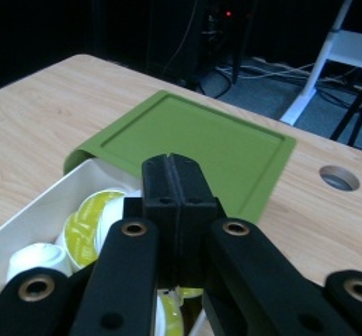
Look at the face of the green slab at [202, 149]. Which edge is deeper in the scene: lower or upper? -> the upper edge
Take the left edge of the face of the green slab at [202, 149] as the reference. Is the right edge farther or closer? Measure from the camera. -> farther
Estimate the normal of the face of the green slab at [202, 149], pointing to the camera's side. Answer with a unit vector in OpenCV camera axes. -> [0.13, -0.75, -0.65]
